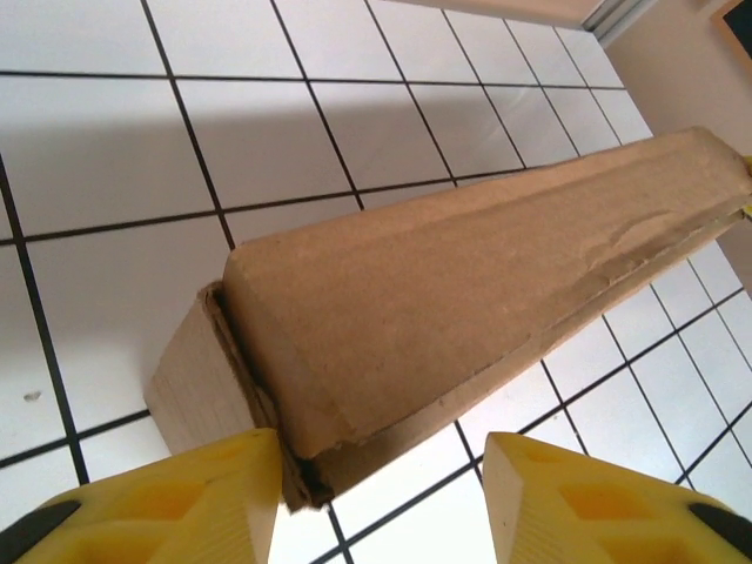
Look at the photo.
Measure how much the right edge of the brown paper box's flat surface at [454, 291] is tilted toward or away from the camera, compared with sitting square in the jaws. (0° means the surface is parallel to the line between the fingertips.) 23 degrees away
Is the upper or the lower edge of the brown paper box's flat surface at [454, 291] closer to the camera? lower
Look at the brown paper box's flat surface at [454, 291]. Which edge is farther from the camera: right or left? right
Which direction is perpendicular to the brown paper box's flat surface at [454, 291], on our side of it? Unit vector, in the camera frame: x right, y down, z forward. [0.39, -0.49, -0.78]
